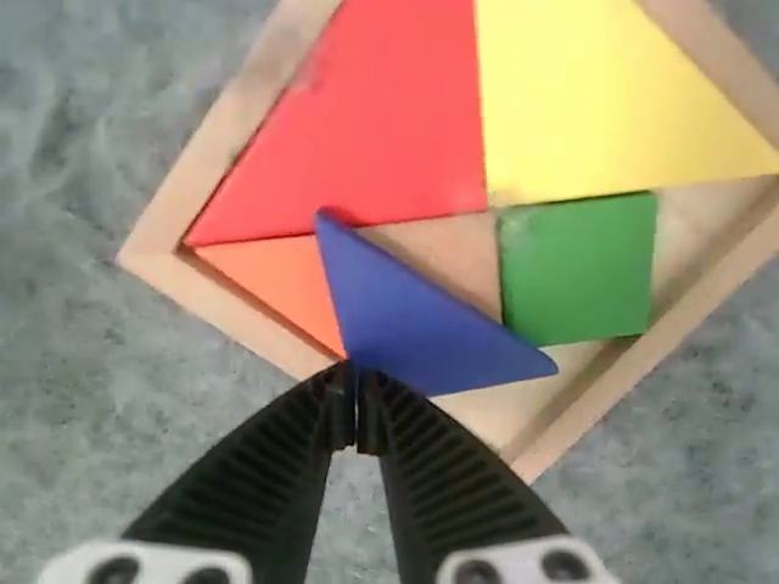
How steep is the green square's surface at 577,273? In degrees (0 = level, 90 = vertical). 2 deg.
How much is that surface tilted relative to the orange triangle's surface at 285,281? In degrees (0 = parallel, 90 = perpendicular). 1 deg.
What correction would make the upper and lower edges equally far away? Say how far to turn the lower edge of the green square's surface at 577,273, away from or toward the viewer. Turn it toward the viewer by 19 deg.
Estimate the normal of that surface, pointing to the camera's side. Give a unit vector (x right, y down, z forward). (0.02, 0.34, -0.94)
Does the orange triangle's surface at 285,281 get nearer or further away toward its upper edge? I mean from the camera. Nearer.
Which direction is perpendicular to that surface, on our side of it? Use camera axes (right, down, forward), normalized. (0.02, 0.36, -0.93)
